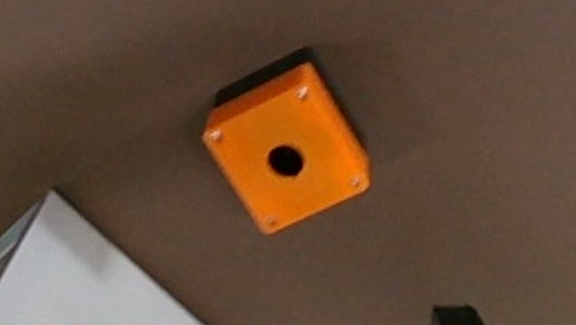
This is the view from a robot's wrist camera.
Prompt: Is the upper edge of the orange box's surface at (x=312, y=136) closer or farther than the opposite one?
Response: closer

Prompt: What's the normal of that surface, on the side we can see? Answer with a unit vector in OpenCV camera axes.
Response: x=-0.03, y=0.46, z=-0.89

